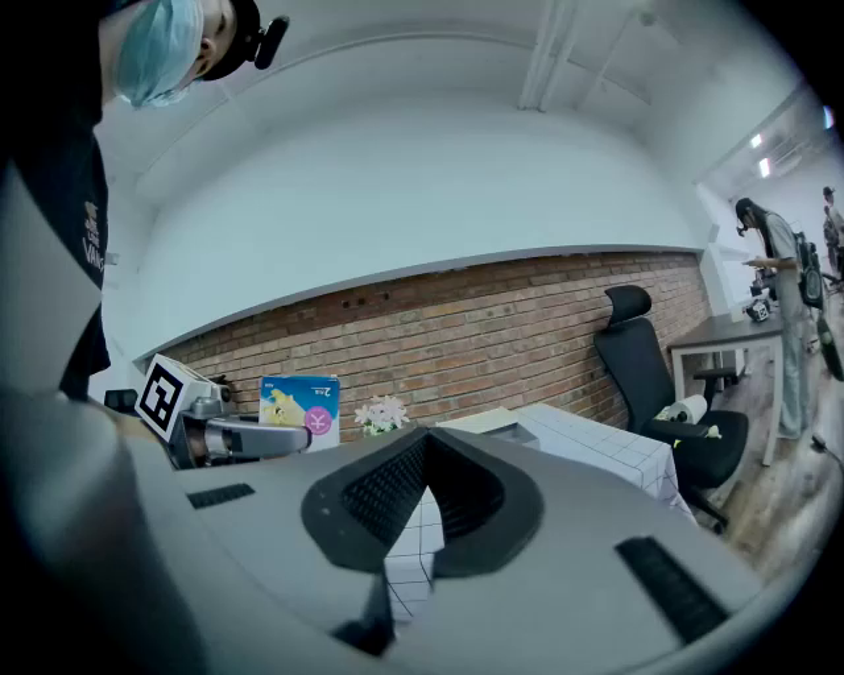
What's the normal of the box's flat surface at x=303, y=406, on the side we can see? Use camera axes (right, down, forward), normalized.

x=0.17, y=-0.27, z=-0.95

